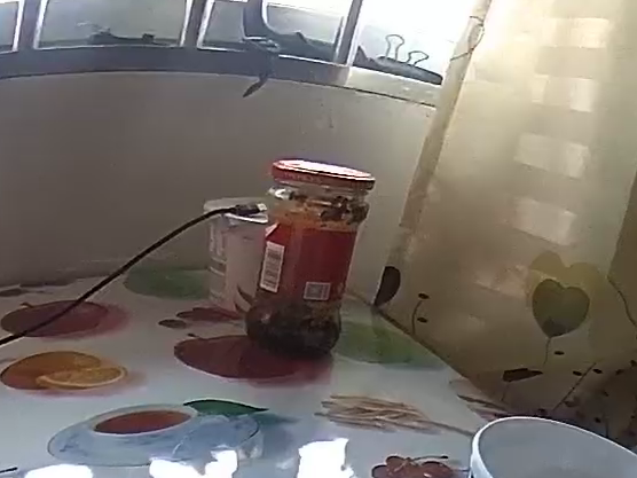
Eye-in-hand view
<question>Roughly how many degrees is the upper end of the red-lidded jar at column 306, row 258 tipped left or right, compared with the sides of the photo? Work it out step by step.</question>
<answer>Ends: upper column 327, row 164; lower column 286, row 354
Result: 12° right</answer>
